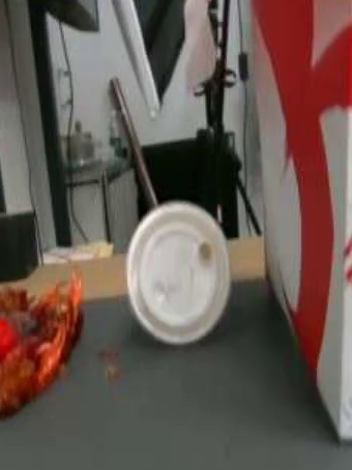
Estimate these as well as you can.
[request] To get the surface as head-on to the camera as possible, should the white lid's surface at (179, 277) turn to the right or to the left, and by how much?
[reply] turn it 2 degrees to the left
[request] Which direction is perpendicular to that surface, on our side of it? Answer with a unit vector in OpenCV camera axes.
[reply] (0.02, -0.05, -1.00)
